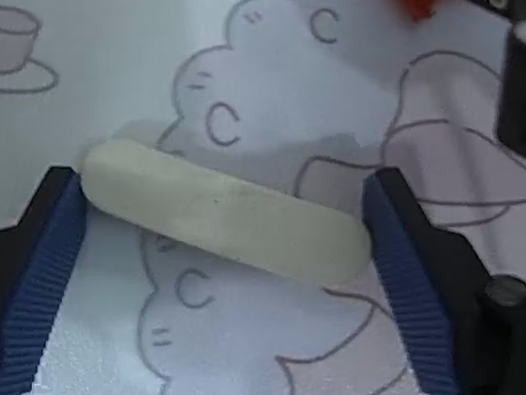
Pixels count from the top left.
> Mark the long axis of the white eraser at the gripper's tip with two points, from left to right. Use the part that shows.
column 83, row 161 and column 367, row 267
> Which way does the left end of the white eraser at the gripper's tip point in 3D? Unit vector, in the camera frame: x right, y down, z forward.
(-0.94, -0.34, -0.02)
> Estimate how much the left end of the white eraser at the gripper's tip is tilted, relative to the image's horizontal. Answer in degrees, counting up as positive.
20
